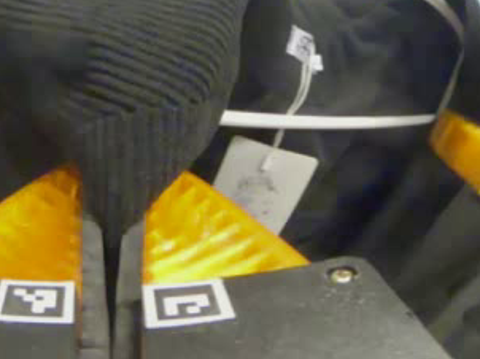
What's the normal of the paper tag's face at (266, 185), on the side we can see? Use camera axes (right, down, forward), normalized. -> (-0.07, 0.47, -0.88)
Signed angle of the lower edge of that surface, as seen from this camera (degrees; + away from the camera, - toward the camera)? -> 29
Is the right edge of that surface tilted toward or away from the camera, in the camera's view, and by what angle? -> Toward by 1°
